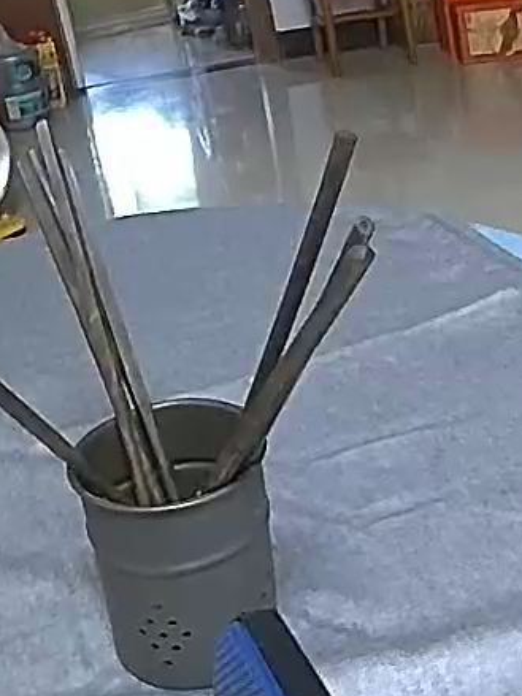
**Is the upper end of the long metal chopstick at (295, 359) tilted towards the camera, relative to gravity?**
Yes

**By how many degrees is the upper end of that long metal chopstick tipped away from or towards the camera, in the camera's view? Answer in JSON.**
{"direction": "towards", "degrees": 43}

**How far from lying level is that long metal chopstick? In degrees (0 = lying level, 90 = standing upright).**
55 deg

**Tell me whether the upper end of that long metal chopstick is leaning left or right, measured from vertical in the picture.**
Right

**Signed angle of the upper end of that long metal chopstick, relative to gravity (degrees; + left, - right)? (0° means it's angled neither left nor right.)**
-30

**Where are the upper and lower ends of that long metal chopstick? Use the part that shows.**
(375, 225) and (210, 491)

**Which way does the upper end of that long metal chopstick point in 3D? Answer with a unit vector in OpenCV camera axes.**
x=0.38, y=-0.64, z=-0.67

